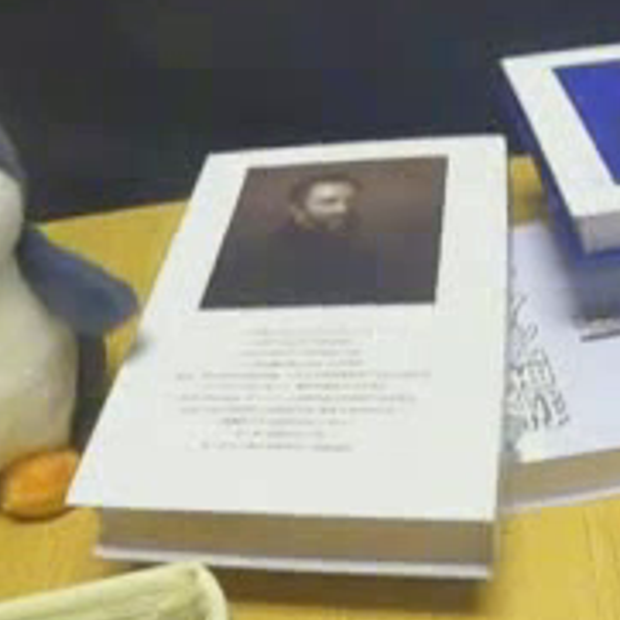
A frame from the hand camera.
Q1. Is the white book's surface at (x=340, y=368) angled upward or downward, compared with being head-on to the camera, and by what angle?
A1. 48 degrees upward

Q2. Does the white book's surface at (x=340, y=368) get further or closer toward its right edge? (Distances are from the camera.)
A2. closer

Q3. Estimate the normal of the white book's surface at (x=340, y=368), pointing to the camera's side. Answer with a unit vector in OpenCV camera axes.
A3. x=-0.18, y=-0.77, z=-0.61

